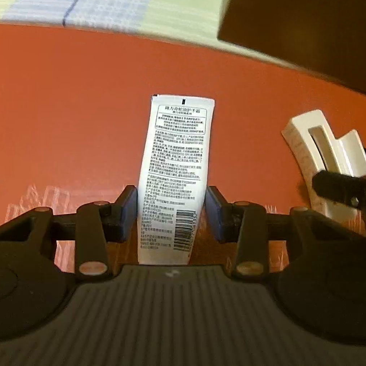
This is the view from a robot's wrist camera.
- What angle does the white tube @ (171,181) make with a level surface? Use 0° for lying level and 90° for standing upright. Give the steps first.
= Ends: upper (181,95); lower (162,266)
Axis, lower to upper (right, down, forward): (0.10, -0.99, 0.12)
Up: (0.15, -0.17, -0.98)
Result: 3 degrees
